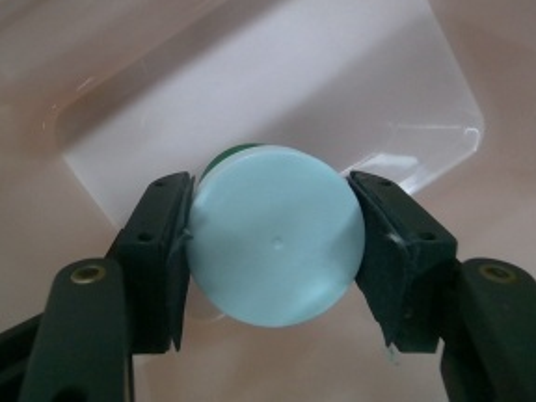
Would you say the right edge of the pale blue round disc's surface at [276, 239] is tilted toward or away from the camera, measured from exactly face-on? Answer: Away.
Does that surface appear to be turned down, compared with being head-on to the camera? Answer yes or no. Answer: Yes.
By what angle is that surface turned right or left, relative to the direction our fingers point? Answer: 2 degrees right.
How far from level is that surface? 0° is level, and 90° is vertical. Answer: 6 degrees.
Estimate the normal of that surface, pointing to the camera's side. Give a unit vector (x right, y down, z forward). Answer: x=0.13, y=0.17, z=-0.98
